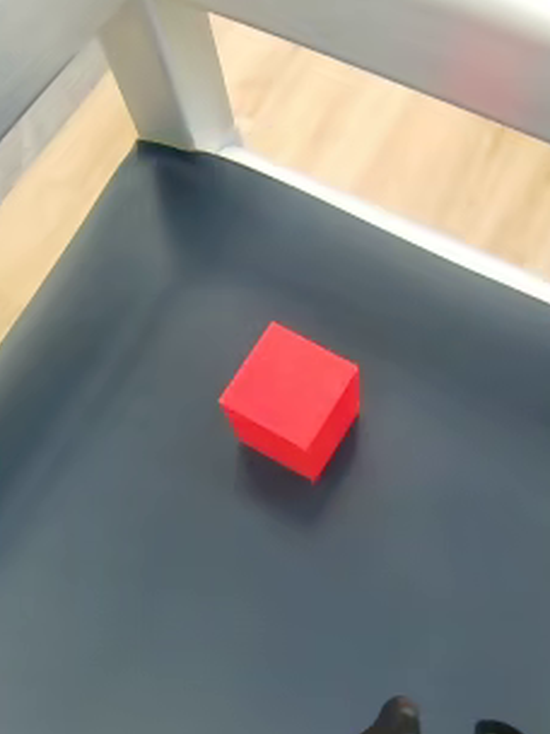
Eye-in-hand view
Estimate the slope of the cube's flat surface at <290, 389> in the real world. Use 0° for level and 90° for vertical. 5 degrees.
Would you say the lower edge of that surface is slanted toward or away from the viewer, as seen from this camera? Toward.
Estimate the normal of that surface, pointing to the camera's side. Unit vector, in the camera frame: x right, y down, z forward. x=-0.13, y=-0.42, z=-0.90
